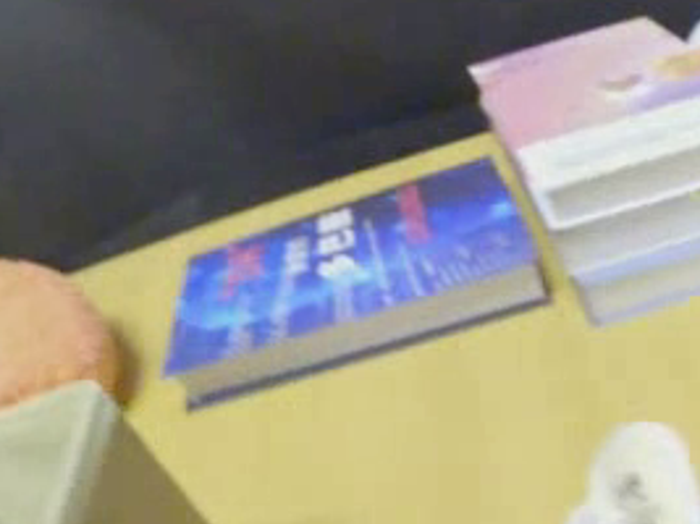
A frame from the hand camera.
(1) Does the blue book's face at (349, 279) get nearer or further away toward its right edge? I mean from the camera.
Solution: nearer
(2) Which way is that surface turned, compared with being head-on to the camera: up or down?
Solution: up
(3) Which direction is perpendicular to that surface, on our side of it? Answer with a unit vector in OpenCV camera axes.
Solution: (-0.35, -0.78, -0.51)
